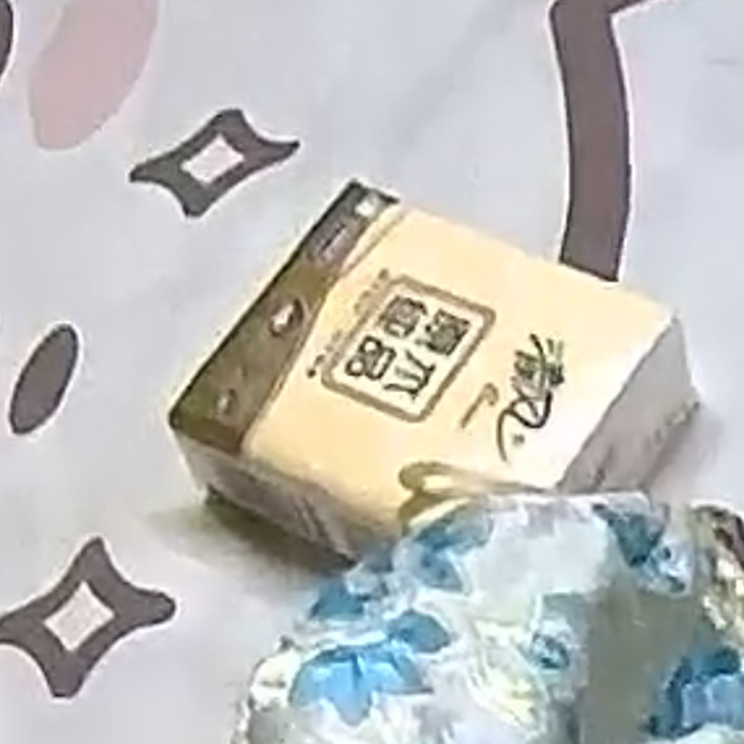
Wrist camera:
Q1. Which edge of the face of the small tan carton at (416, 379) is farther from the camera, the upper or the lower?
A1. upper

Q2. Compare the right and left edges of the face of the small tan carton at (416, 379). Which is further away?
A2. left

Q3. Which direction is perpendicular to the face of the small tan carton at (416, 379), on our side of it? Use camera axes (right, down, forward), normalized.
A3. x=-0.31, y=-0.58, z=-0.75

